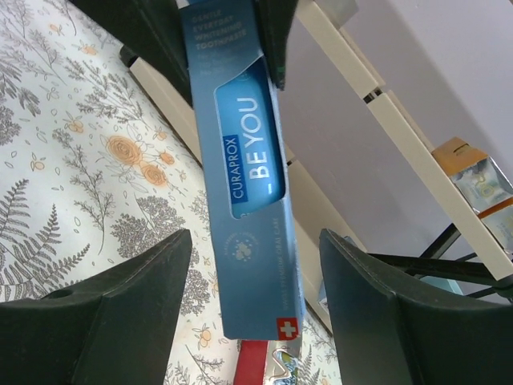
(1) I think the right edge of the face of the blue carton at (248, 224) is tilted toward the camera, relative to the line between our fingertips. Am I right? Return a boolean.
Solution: true
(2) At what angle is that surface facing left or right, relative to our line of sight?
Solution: left by 19 degrees
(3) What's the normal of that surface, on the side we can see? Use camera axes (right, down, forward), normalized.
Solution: x=-0.30, y=0.00, z=-0.95
